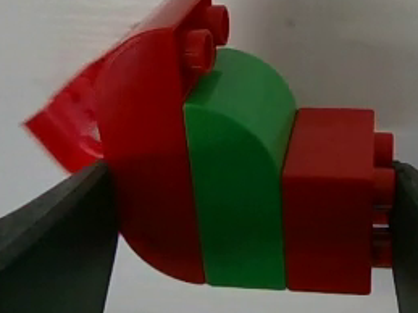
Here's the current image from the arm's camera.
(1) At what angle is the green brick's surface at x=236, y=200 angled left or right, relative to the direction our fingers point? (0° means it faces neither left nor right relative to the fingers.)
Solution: Left by 8°
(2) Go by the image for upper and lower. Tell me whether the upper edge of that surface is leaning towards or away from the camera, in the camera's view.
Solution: Towards
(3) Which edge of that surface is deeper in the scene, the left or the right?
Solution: Left
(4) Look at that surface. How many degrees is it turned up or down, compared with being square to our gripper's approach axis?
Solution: Up by 25°
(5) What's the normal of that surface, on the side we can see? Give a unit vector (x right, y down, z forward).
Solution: x=-0.22, y=0.50, z=-0.84
